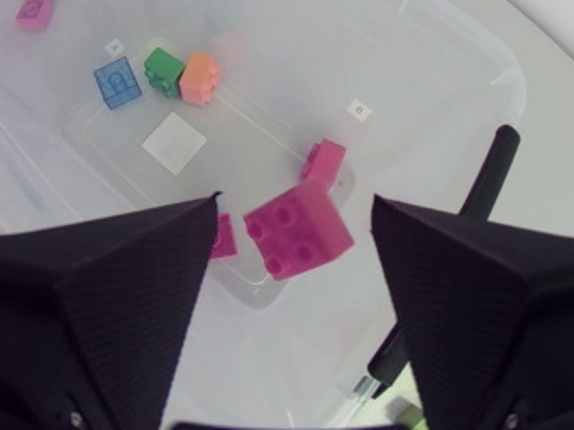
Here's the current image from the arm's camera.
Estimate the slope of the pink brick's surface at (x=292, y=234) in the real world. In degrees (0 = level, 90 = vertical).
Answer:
28°
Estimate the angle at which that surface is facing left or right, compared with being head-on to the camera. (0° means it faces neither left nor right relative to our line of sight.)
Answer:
Left by 18°
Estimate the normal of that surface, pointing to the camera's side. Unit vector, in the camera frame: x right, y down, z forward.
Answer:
[-0.31, 0.12, -0.94]
